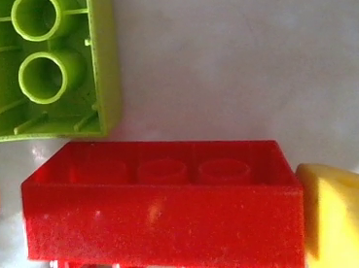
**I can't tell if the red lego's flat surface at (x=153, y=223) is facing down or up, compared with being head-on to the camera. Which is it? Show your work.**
Normal (right, down, forward): (-0.06, 0.22, -0.97)
Result: Down

